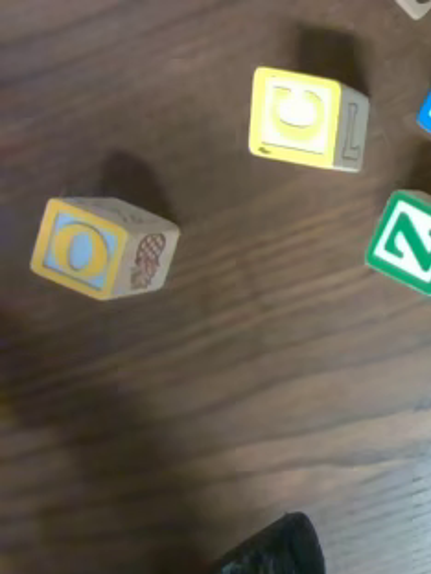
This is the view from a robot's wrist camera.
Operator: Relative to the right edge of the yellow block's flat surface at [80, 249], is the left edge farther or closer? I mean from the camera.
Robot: Farther.
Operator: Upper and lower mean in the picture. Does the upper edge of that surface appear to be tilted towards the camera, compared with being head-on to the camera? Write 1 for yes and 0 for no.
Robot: 1
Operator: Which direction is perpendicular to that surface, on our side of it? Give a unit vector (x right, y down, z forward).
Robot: (-0.52, 0.15, -0.84)
